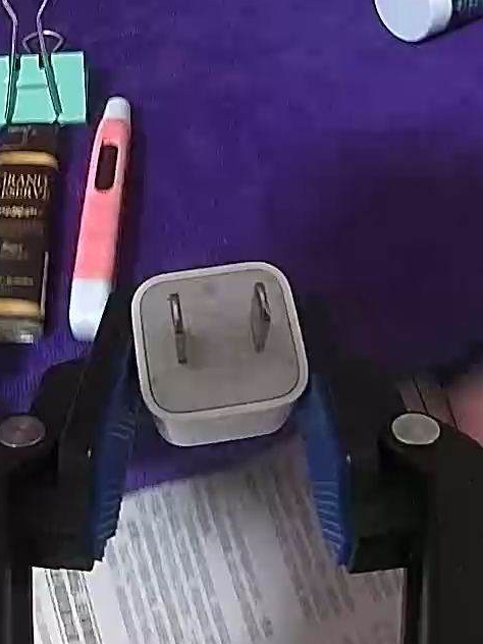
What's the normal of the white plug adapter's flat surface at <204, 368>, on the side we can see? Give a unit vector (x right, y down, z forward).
x=0.07, y=-0.42, z=-0.90
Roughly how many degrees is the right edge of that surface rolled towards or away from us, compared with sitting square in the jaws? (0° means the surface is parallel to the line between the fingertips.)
away by 1 degree
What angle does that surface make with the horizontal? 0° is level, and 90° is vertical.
3 degrees
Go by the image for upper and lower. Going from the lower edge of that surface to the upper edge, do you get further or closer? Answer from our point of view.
further
